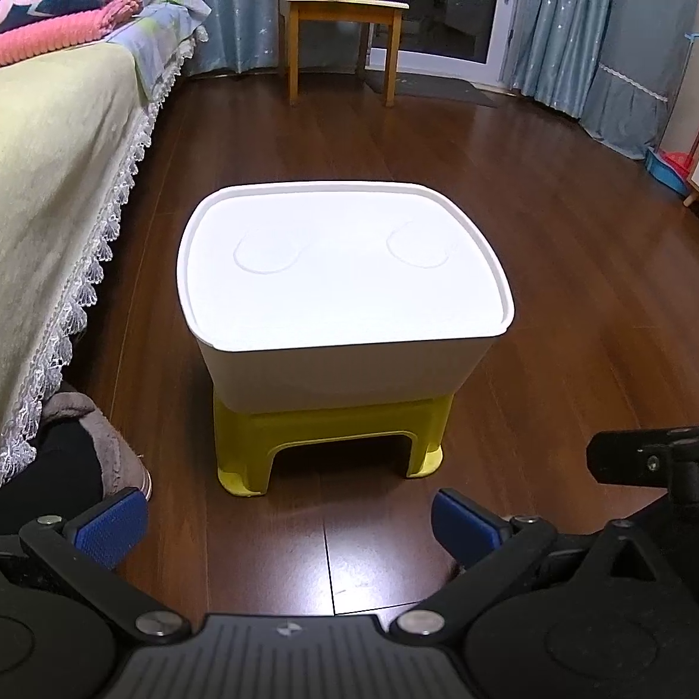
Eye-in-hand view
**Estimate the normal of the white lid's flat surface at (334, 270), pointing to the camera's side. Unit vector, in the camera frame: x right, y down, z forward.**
[0.11, -0.62, -0.78]

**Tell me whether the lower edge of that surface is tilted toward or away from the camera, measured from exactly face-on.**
Toward

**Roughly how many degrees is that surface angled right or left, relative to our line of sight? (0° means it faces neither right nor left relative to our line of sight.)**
7° right

